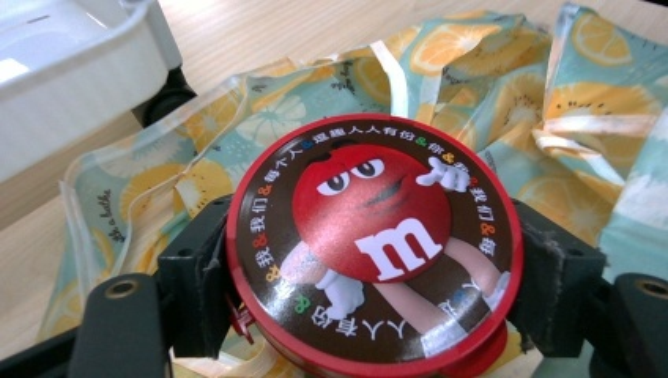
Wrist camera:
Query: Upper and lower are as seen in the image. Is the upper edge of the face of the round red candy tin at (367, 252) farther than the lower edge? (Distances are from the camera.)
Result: yes
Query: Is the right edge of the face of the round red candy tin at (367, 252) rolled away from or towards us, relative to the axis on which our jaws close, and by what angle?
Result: towards us by 1 degree
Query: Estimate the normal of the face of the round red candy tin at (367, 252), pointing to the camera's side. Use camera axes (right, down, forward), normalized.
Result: x=-0.01, y=-0.58, z=-0.82
